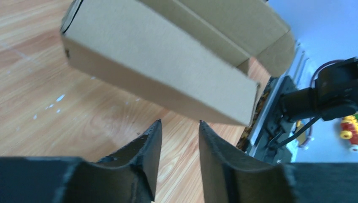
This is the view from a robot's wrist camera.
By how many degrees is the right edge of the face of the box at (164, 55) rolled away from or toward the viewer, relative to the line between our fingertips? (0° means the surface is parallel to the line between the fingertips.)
28 degrees away from the viewer

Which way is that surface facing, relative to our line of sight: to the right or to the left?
To the right

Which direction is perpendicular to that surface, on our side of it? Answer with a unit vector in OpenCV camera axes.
x=0.46, y=-0.02, z=-0.89

